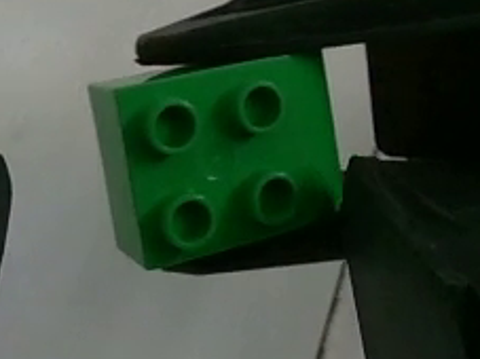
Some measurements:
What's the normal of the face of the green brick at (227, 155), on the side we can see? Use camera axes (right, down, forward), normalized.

(0.47, 0.09, -0.88)

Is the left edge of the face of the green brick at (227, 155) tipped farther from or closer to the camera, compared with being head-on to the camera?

closer

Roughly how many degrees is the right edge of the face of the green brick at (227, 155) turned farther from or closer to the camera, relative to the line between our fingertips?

farther by 26°

